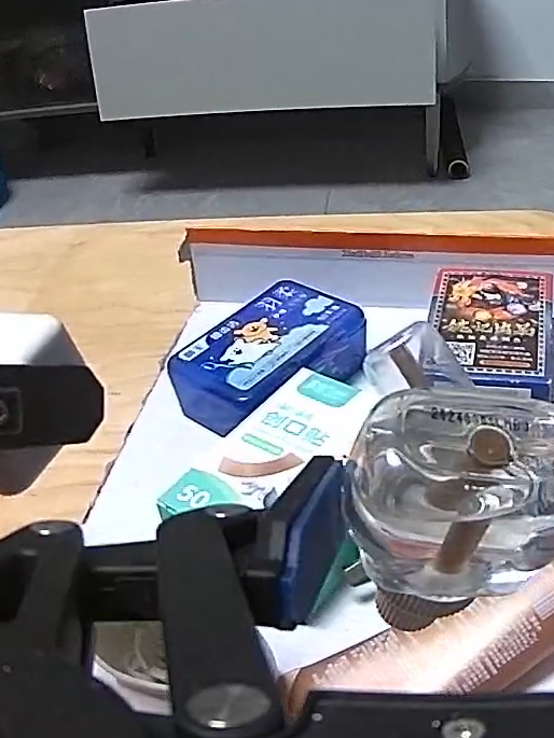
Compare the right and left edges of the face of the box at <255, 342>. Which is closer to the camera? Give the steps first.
Normal (right, down, forward): (-0.19, -0.77, -0.60)
Result: right
